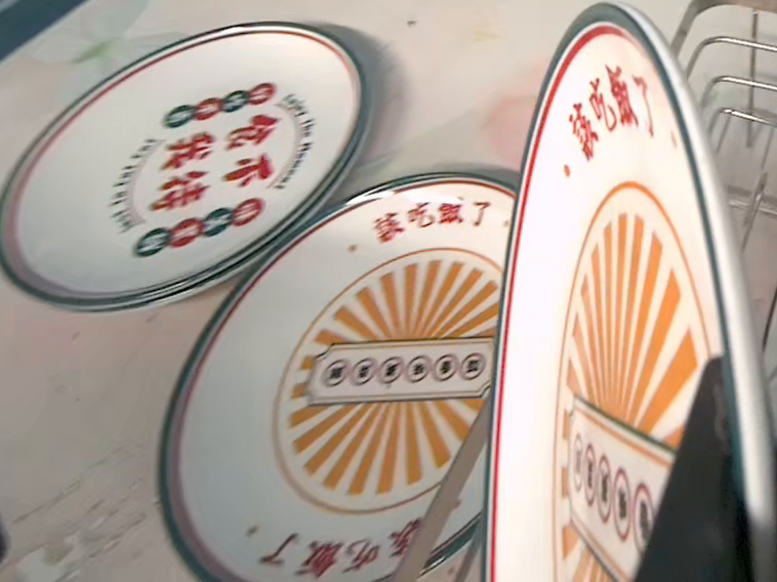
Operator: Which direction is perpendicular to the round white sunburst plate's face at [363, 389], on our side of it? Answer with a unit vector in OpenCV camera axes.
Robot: (-0.33, -0.48, -0.81)
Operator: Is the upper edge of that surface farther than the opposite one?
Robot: yes
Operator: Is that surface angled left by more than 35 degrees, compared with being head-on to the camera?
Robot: no
